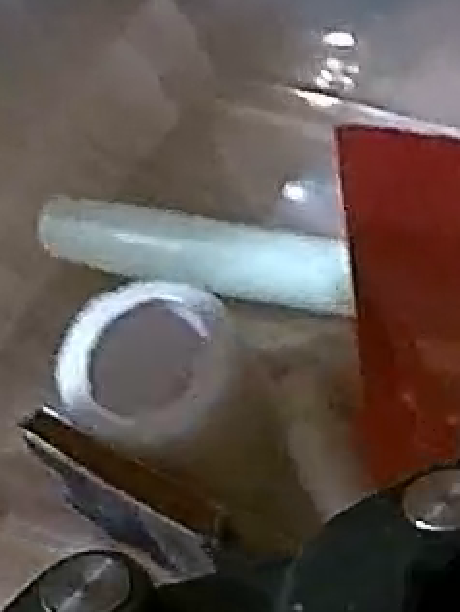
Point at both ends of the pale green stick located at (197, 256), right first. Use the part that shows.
(357, 285) and (38, 222)
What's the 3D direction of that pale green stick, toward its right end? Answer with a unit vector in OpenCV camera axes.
[0.80, 0.15, -0.58]
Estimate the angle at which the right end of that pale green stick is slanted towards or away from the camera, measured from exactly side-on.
38° towards the camera.
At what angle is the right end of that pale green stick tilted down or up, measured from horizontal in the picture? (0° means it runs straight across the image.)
11° down.
